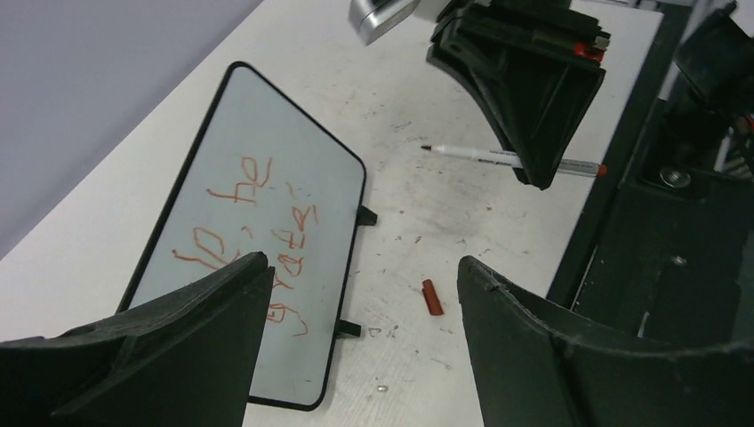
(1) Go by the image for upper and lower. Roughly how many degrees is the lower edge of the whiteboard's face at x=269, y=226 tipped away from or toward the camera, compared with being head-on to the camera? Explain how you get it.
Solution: Normal (right, down, forward): x=0.79, y=-0.17, z=-0.59
Result: Toward by 11 deg
